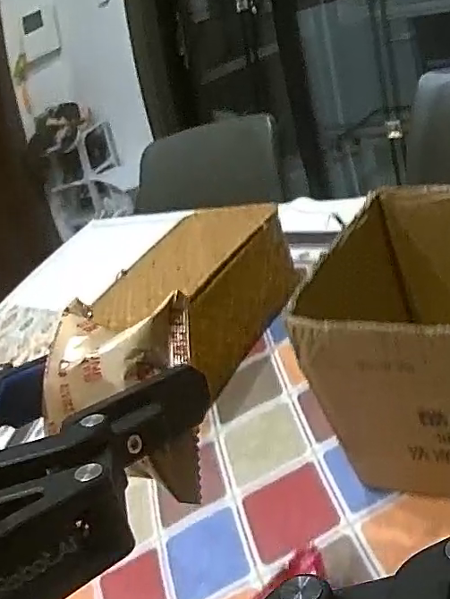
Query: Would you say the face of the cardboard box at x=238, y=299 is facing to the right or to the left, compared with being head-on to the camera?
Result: to the right
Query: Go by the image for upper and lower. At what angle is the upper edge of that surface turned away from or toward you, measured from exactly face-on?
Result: 2 degrees toward me
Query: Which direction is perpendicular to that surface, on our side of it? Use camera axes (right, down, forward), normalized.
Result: x=0.74, y=0.02, z=-0.68
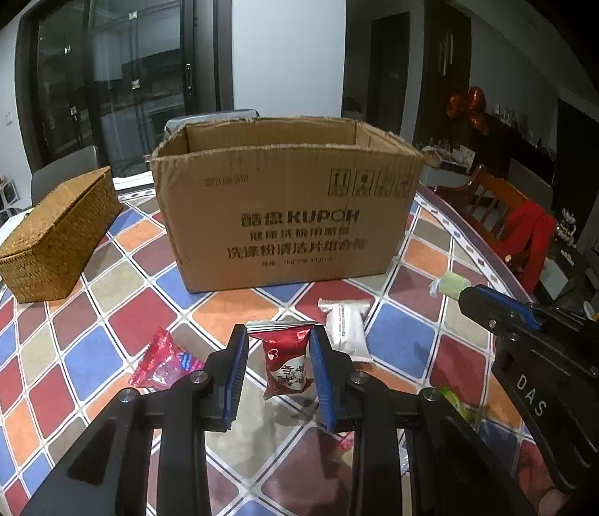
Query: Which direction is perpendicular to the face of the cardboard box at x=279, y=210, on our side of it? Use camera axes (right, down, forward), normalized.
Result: x=0.20, y=0.68, z=-0.71
